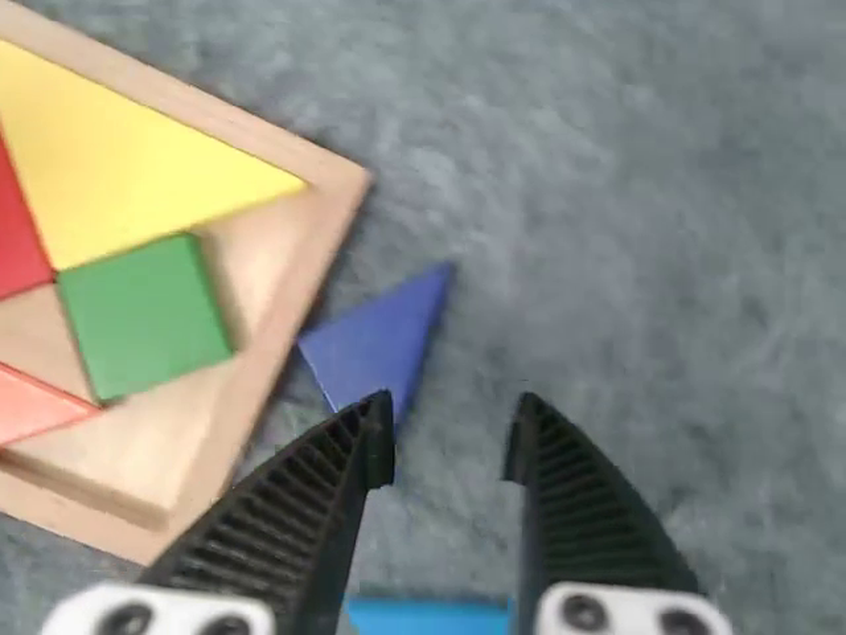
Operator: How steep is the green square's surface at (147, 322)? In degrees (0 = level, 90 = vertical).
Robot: 1°
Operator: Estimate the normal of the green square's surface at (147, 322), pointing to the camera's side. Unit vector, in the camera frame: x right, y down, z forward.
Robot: x=0.07, y=-0.02, z=-1.00
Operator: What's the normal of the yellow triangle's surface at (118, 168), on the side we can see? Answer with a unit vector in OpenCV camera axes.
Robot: x=0.09, y=0.00, z=-1.00
